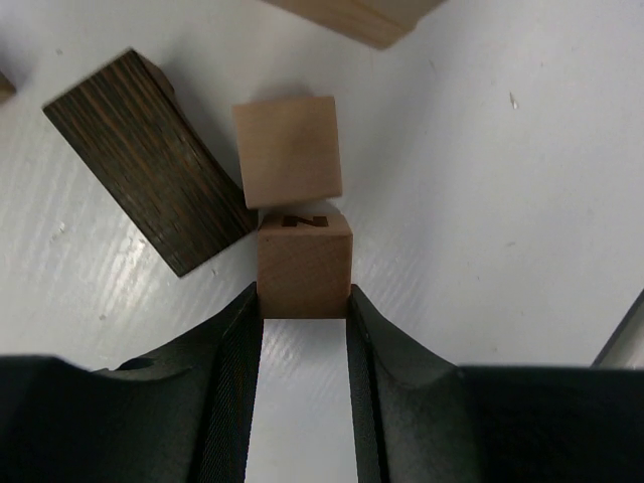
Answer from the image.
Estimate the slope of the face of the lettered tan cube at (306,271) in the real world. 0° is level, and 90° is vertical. 5°
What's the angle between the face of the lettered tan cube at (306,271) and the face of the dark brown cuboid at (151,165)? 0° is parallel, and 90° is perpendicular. 4°
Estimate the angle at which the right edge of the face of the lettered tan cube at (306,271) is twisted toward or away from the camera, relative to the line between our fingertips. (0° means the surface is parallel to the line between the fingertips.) 5° away
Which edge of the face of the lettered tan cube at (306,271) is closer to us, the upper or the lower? upper
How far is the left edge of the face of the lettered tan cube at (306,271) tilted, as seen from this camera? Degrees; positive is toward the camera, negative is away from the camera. 2
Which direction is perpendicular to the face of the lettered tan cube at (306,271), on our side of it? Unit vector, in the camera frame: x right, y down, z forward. x=0.07, y=0.25, z=-0.97
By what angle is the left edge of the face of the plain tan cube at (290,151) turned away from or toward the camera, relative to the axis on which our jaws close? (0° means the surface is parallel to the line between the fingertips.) 9° toward
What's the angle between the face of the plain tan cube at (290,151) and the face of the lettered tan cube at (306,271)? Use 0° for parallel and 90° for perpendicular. 4°
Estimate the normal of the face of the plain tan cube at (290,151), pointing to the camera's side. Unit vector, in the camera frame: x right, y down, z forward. x=0.15, y=0.26, z=-0.95
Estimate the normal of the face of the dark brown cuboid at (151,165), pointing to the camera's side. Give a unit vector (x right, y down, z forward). x=0.15, y=0.25, z=-0.96
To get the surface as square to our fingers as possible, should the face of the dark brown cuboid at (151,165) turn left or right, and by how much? turn it 11° left
